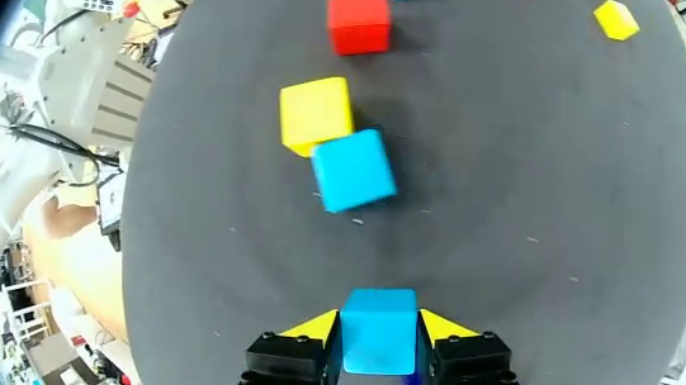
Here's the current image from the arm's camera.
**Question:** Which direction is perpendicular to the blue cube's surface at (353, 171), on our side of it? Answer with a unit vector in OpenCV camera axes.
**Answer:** (-0.13, -0.02, -0.99)

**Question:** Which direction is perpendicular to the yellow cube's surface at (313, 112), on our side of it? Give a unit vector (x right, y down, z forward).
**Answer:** (-0.13, -0.03, -0.99)

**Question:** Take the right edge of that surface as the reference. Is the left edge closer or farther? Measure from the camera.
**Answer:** farther

